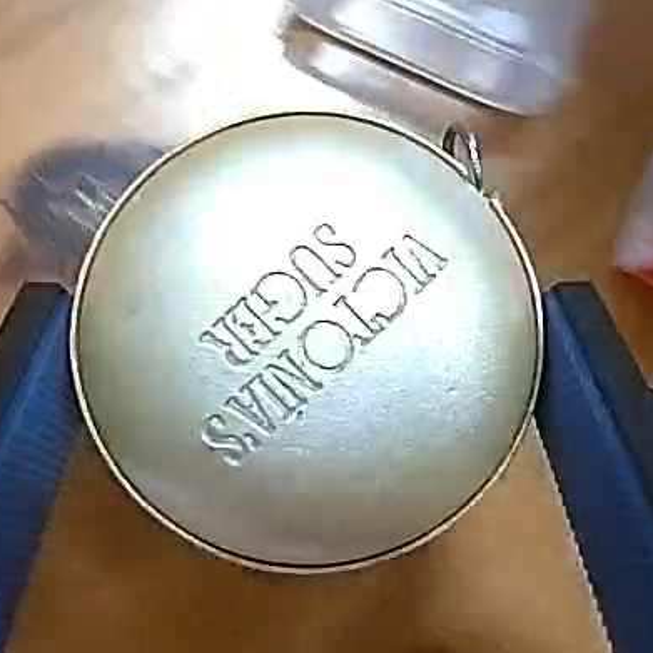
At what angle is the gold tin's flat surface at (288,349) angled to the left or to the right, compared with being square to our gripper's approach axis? 1° to the right
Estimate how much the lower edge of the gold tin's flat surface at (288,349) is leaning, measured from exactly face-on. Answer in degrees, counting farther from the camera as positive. -6
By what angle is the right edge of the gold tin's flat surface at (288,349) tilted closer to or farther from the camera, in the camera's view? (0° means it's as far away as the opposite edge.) 1° farther from the camera
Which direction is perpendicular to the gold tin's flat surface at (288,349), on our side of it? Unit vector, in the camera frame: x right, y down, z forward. [0.05, -0.12, -0.99]
